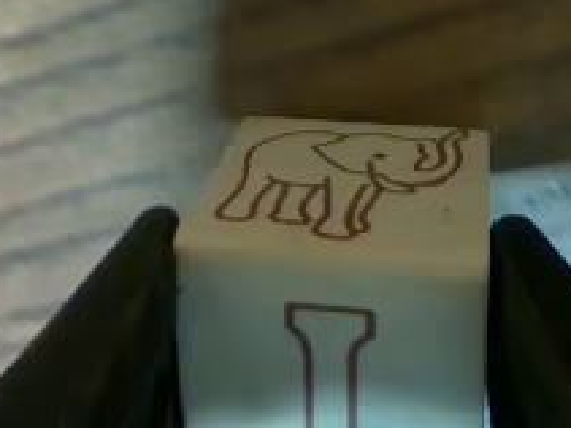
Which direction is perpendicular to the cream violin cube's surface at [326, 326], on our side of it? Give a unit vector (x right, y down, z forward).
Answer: (-0.19, 0.43, -0.88)
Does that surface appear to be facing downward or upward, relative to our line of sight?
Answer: downward
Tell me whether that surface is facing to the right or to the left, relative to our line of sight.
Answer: to the left
